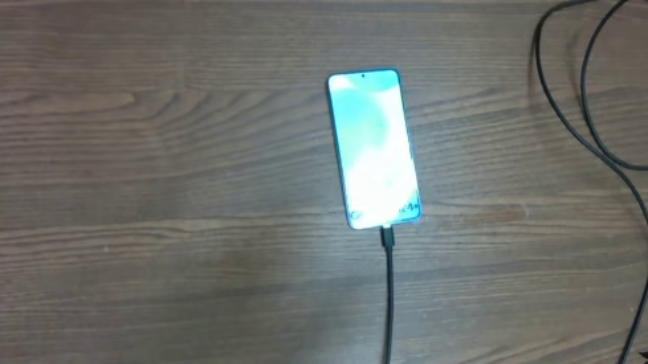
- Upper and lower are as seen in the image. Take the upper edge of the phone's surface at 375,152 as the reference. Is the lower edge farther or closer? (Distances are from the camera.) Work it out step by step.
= Normal (right, down, forward): [0.01, -0.13, -0.99]
Result: closer
